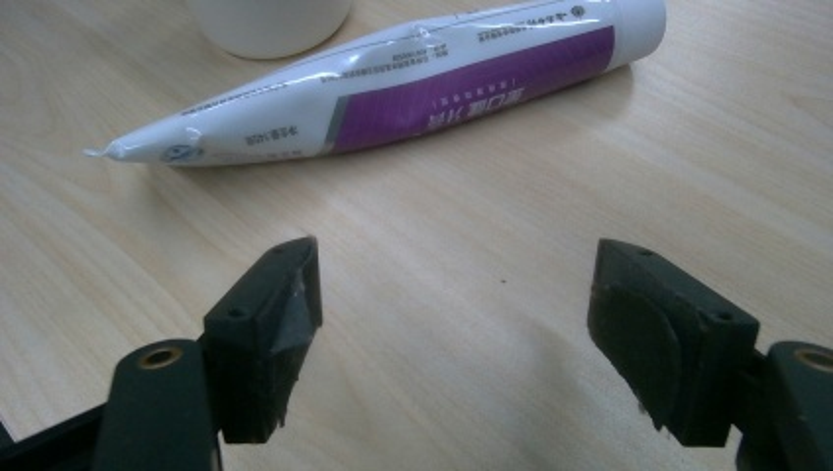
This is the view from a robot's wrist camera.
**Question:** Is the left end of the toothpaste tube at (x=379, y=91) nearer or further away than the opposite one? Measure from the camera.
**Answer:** nearer

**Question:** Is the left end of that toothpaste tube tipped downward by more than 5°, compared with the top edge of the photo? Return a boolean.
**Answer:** true

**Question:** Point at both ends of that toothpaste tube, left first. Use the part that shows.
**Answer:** (x=94, y=166) and (x=664, y=18)

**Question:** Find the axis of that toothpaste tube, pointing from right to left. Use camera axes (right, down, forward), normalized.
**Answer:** [-0.94, 0.30, -0.16]

